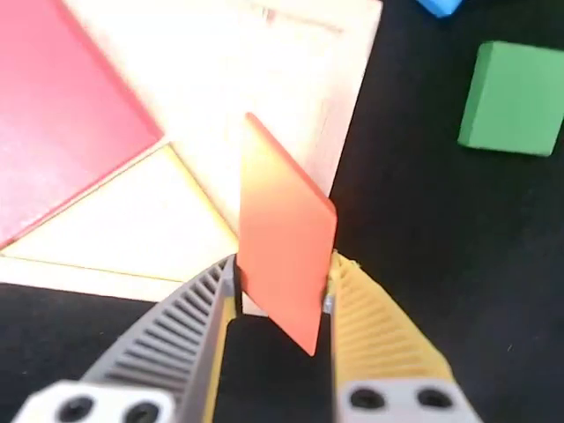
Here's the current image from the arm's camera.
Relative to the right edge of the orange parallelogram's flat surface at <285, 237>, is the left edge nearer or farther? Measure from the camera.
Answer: farther
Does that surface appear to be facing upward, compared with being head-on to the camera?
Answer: no
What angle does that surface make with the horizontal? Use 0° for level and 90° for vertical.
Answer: 32°
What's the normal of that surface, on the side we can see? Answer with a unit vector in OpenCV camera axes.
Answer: [-0.41, 0.35, -0.84]
